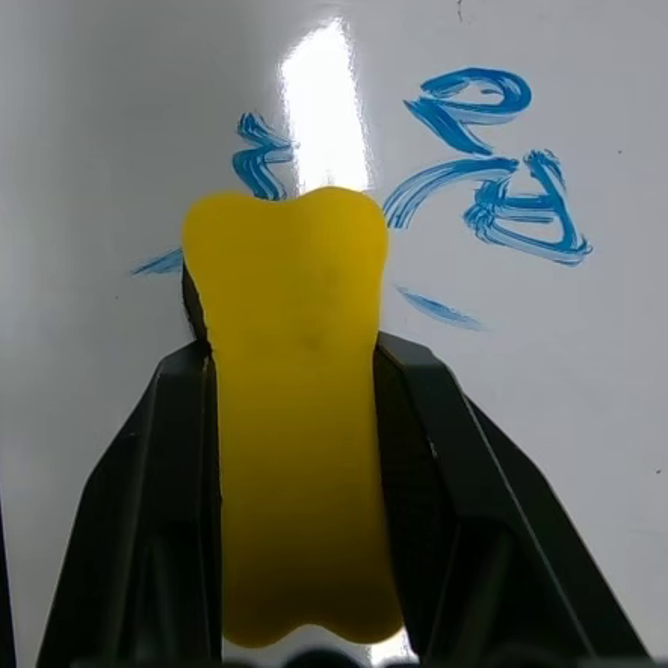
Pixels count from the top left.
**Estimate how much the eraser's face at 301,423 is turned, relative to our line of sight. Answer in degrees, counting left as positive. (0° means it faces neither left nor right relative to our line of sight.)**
-6

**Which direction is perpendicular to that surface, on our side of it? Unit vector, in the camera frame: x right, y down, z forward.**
[0.15, -0.19, -0.97]

